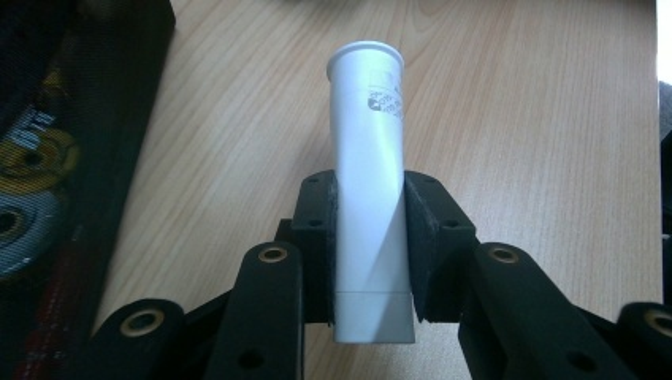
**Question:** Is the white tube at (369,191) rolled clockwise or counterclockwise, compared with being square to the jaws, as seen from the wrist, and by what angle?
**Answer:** CCW by 1 degree

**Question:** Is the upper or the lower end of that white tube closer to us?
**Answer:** Lower

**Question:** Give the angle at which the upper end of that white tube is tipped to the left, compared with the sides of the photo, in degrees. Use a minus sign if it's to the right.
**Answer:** 3

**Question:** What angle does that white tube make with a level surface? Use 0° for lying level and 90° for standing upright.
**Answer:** 7 degrees

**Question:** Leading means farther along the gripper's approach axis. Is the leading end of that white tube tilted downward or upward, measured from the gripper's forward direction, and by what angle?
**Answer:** Up by 53 degrees

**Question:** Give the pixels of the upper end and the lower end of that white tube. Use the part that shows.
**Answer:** (362,41) and (376,343)

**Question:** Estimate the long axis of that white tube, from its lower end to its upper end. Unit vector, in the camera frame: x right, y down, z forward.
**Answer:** x=-0.01, y=-0.95, z=0.32

